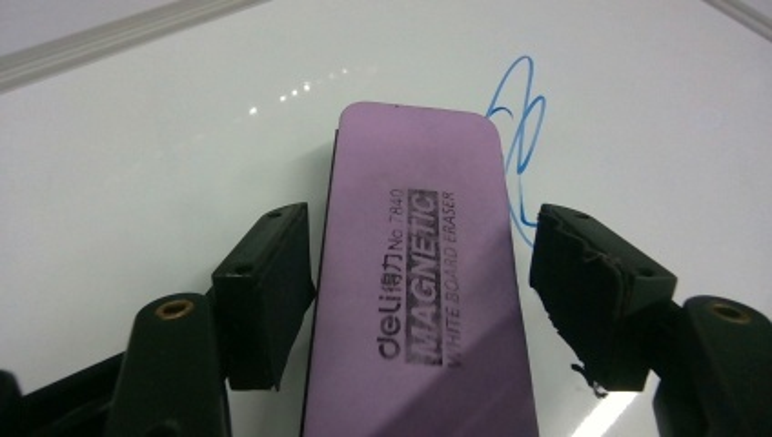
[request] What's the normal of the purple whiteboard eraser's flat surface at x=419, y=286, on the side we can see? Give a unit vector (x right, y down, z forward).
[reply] (0.10, -0.48, -0.87)
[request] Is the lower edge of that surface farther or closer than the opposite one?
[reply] closer
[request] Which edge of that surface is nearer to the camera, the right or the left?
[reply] left
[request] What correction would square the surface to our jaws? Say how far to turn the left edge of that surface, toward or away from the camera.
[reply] turn it 6° away from the camera
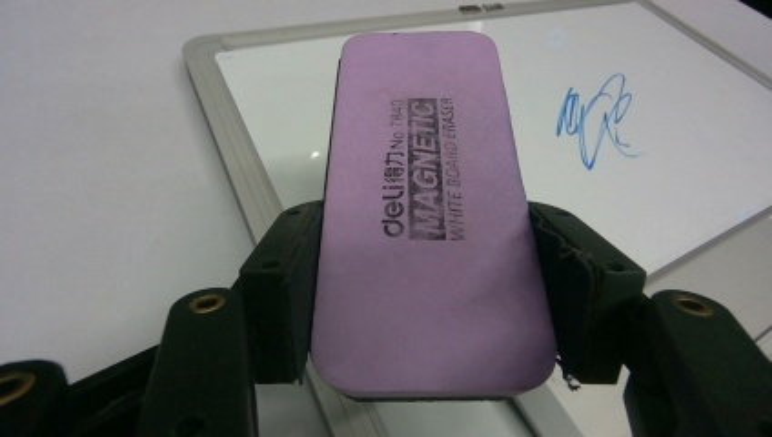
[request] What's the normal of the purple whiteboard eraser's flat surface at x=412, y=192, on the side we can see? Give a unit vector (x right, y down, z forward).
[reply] (-0.01, -0.48, -0.88)
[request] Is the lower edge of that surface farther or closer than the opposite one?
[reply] closer
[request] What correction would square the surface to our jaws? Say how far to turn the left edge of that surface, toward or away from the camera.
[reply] 0°
